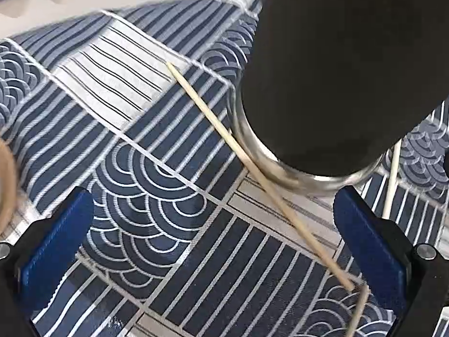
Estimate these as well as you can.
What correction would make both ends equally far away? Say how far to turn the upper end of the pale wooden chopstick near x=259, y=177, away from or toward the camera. turn it toward the camera by 8°
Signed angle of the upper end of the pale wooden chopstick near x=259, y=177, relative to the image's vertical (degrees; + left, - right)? 39
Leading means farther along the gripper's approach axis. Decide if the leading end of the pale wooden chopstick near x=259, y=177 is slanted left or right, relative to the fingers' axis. left
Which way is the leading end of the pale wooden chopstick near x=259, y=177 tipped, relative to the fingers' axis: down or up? up
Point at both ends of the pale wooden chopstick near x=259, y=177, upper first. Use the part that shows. x=166, y=61 and x=352, y=290
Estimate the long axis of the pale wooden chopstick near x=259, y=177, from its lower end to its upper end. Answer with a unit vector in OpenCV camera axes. [-0.60, -0.78, 0.20]
